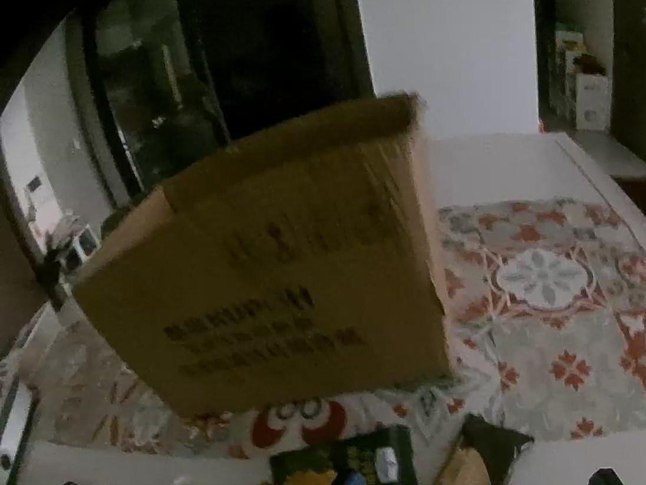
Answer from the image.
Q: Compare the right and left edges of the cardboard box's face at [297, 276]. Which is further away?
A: The left edge
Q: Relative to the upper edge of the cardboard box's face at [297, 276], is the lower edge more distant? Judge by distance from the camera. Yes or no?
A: Yes
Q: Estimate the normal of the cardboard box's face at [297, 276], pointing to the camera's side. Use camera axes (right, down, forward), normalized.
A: [-0.17, 0.53, -0.83]
